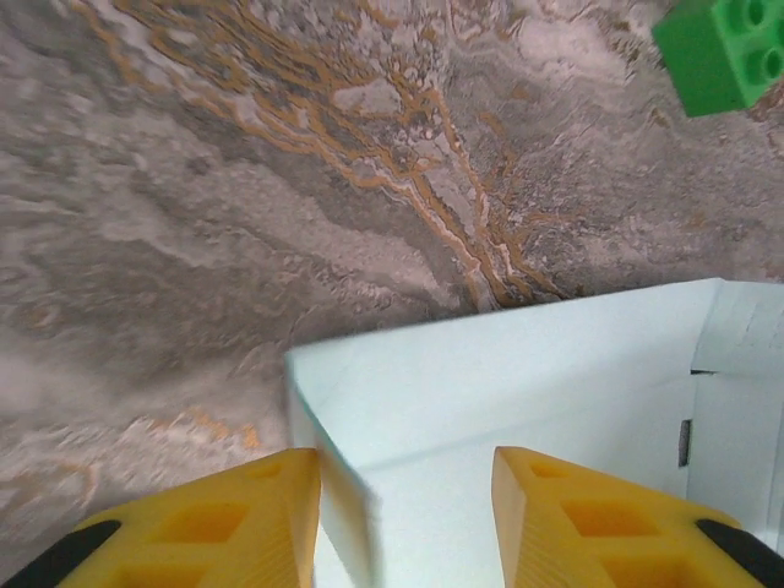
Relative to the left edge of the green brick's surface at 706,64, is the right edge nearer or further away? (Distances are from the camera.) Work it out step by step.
Normal (right, down, forward): x=-0.74, y=0.65, z=-0.17
Result: Nearer.
